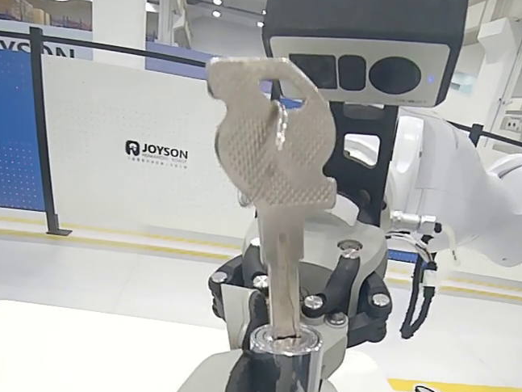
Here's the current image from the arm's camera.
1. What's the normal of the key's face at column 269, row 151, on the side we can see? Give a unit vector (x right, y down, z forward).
[0.08, -0.02, -1.00]
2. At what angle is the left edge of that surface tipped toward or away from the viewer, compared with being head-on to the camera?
6 deg toward
